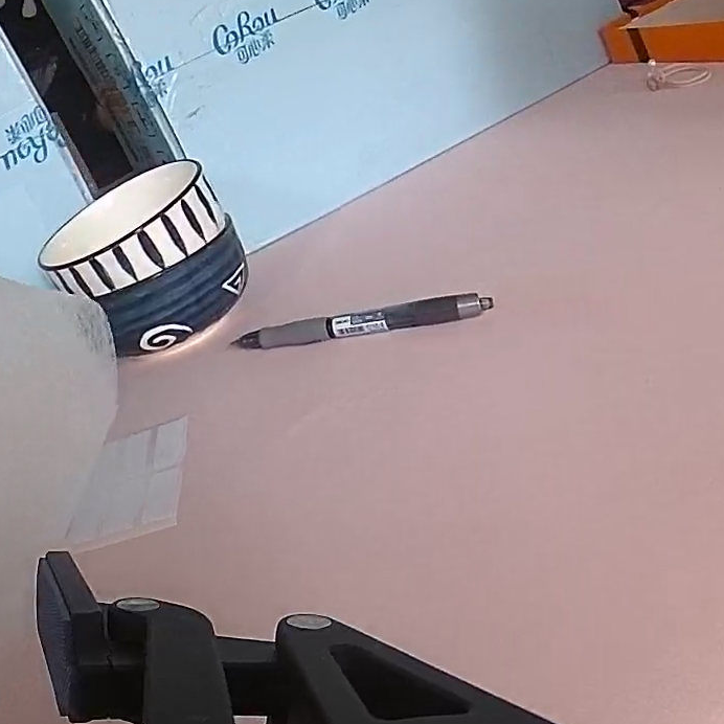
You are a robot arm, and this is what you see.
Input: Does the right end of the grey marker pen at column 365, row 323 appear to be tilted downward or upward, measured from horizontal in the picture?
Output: Up.
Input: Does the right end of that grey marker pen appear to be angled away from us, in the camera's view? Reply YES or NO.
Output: NO
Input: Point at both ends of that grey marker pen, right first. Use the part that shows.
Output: column 494, row 302 and column 234, row 343
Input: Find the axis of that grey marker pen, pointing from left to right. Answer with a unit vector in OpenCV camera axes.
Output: [0.90, -0.11, -0.42]
